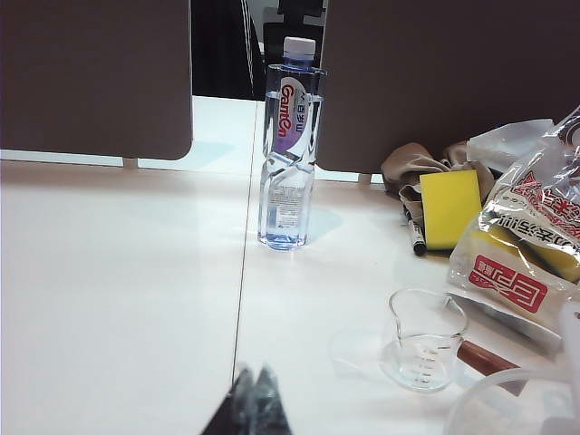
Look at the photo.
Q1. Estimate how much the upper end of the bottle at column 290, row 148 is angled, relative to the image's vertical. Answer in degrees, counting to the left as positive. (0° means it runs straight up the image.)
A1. -5

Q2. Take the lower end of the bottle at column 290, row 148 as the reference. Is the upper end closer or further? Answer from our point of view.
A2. closer

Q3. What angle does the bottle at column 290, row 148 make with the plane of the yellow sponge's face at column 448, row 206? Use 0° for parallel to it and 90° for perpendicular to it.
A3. 45°

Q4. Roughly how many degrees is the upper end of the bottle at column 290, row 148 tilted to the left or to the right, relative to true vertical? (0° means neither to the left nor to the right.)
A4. 0°

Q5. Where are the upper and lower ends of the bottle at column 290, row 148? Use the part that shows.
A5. column 299, row 37 and column 281, row 249

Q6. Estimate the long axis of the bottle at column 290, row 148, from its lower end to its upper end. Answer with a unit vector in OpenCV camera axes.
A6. (0.08, -0.90, -0.43)

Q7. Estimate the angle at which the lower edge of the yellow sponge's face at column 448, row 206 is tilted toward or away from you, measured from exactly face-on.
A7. 25° toward me

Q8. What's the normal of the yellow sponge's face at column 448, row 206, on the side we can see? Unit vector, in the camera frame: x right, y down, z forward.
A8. (-0.31, -0.40, -0.86)

